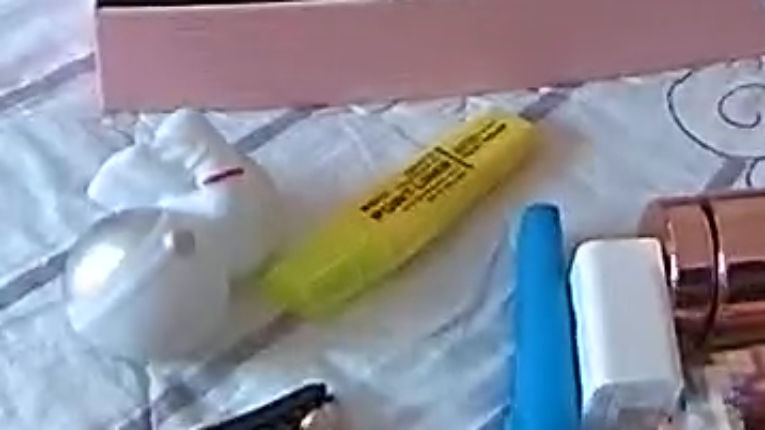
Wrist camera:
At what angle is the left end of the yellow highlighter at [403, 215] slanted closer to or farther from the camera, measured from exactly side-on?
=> 35 degrees closer to the camera
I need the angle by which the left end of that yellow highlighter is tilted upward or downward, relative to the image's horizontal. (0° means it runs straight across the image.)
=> 37 degrees downward
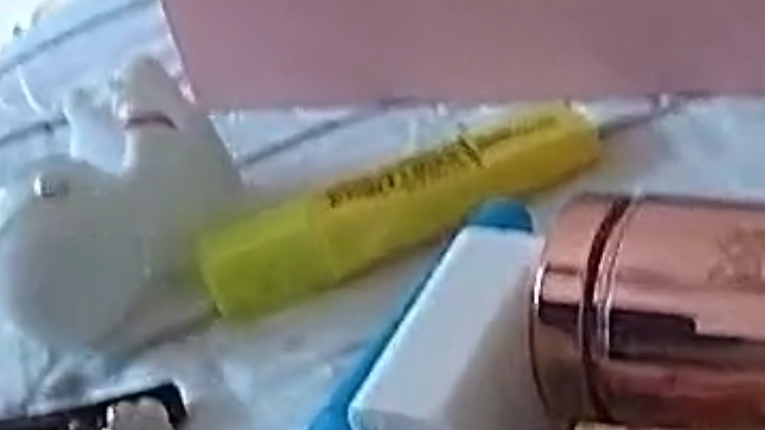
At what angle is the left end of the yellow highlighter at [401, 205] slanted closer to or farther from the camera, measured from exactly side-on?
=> 12 degrees closer to the camera
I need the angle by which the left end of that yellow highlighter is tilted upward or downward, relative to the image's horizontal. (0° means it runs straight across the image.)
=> 23 degrees downward
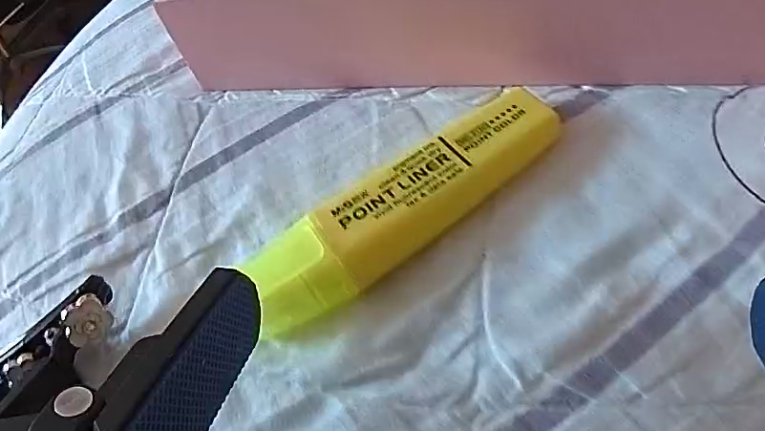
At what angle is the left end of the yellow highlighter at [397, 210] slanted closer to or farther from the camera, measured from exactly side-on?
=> 10 degrees closer to the camera
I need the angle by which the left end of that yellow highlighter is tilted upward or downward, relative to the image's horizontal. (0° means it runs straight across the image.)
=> 35 degrees downward
